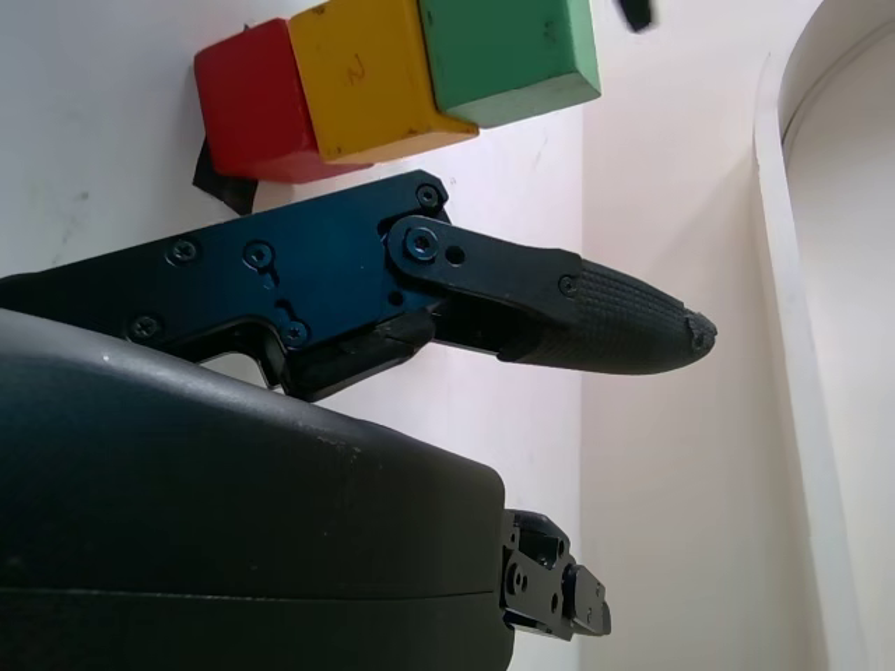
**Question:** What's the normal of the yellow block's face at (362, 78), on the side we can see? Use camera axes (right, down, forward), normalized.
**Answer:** [-0.44, 0.29, -0.85]

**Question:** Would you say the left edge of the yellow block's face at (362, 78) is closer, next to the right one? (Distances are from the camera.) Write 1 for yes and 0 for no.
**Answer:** 0

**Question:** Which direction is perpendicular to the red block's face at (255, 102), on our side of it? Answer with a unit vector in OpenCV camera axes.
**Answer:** [-0.40, 0.18, -0.90]

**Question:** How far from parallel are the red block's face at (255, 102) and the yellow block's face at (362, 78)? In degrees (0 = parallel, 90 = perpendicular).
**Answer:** 7°

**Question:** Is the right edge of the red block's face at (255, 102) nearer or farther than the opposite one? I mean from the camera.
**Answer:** nearer

